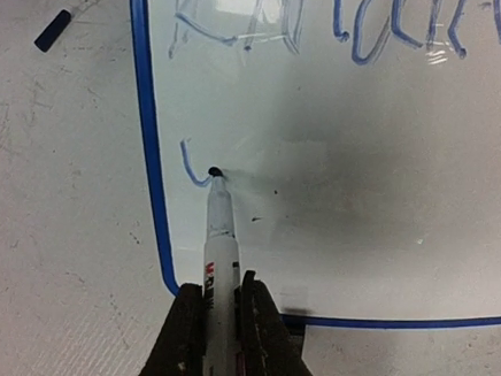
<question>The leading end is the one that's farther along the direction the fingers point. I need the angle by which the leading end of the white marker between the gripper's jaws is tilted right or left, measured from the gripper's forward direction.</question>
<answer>0°</answer>
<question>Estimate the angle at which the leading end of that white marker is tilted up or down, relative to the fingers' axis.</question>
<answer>Down by 6°</answer>
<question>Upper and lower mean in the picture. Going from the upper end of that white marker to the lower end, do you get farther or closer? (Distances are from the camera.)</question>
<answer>Closer</answer>
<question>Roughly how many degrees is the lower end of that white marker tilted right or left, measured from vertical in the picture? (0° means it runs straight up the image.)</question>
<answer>0°</answer>
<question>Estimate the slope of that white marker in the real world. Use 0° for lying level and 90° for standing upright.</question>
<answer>35°</answer>
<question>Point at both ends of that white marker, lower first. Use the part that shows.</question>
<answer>(220, 375) and (221, 168)</answer>
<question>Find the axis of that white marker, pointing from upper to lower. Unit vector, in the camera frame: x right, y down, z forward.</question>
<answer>(0.06, 0.55, -0.83)</answer>
